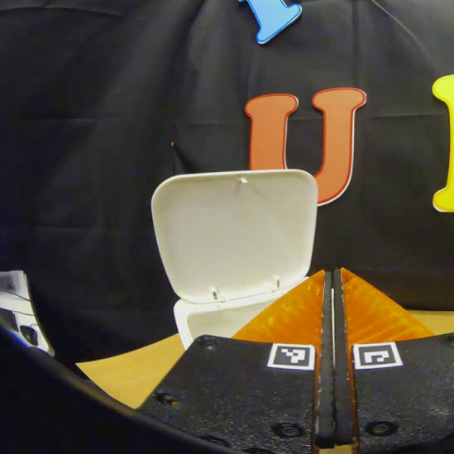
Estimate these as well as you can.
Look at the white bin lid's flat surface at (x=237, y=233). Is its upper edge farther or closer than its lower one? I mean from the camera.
closer

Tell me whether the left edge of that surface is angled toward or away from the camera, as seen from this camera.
toward

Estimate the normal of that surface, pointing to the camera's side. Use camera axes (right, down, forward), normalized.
x=0.34, y=0.38, z=-0.86

